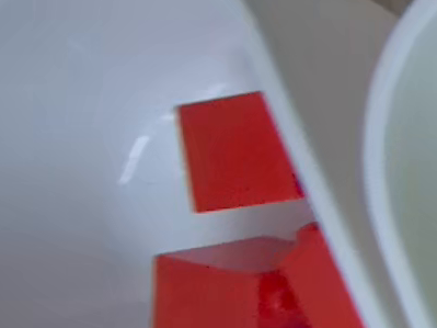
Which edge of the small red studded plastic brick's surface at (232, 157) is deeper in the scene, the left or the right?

the left edge

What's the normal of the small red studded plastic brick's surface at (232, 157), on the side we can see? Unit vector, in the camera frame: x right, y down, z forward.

[-0.82, 0.10, -0.56]

